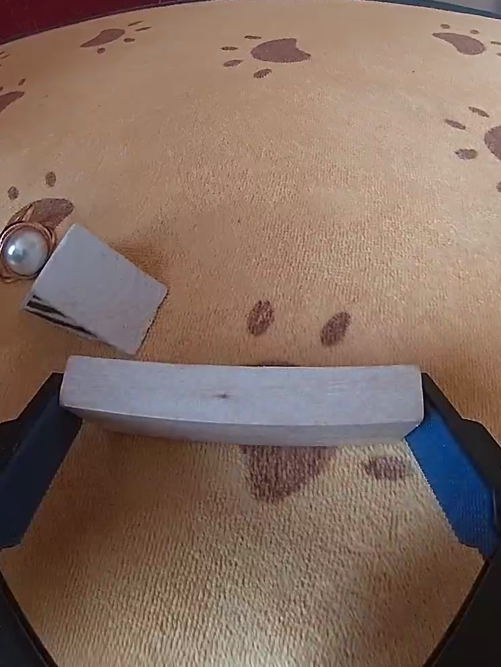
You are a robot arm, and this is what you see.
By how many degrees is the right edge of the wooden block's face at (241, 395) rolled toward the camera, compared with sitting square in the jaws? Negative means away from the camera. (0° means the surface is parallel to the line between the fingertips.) 4
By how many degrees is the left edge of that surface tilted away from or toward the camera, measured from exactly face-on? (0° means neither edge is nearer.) 4° away from the camera
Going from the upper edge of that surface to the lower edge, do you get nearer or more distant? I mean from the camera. nearer
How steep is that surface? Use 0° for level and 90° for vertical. 5°
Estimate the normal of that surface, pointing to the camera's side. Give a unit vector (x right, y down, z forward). [-0.05, -0.40, -0.92]
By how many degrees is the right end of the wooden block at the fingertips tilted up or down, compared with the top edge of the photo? 3° down
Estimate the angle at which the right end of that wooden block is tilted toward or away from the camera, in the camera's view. 4° toward the camera
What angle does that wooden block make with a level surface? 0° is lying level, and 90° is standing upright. 4°
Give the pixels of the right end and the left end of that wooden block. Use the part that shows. (423, 405) and (61, 389)
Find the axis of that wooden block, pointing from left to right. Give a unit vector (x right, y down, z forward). [1.00, 0.03, -0.05]
